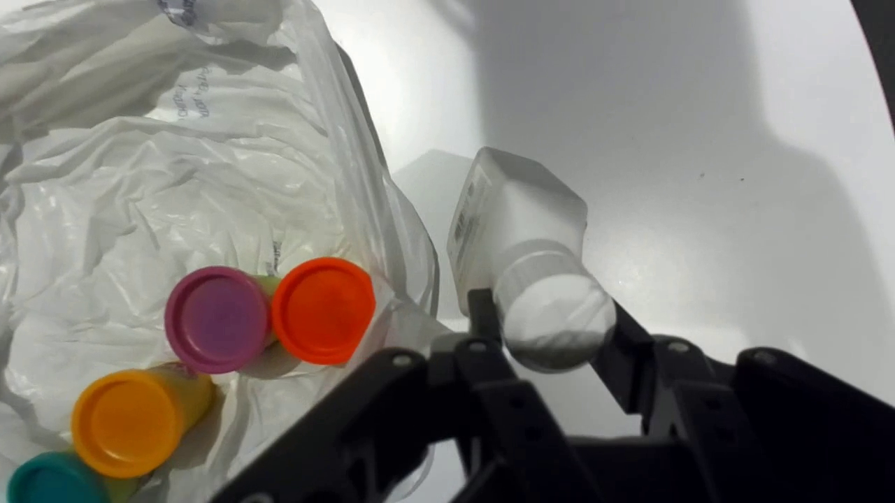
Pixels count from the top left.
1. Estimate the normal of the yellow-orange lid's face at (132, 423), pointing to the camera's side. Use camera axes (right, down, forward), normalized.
(-0.05, -0.03, -1.00)
